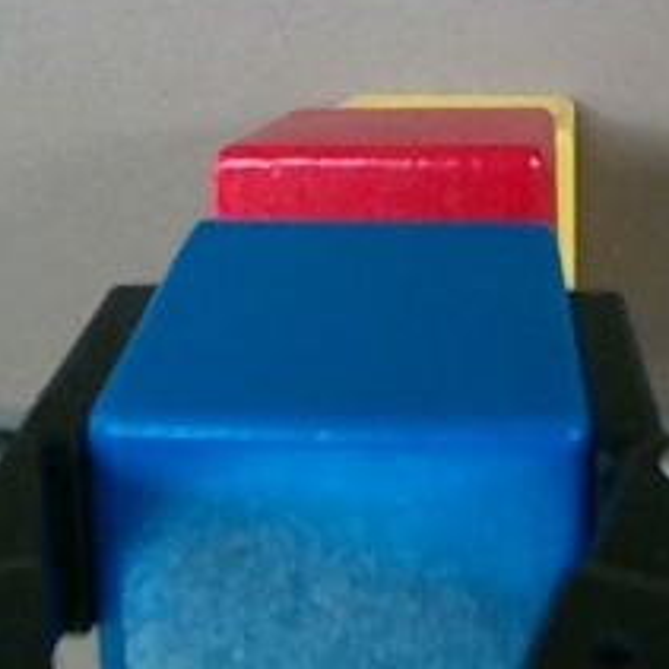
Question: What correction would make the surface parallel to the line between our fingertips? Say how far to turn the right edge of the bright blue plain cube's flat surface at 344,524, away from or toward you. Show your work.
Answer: Normal (right, down, forward): [-0.08, 0.48, -0.87]
Line between the fingertips: [1.00, 0.00, -0.09]
Result: 0°

